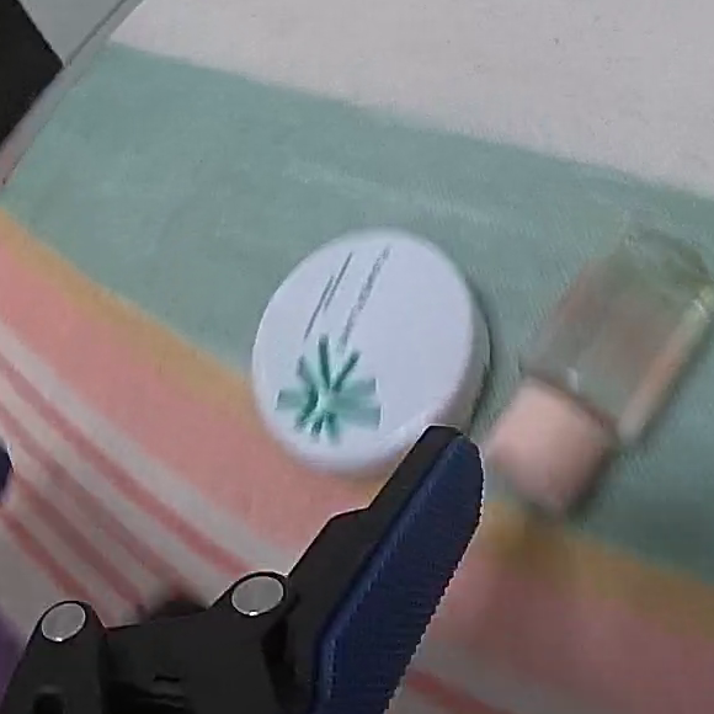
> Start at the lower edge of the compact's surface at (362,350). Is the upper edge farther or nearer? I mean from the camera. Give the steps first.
Normal (right, down, forward): (-0.44, -0.37, -0.82)
Result: farther
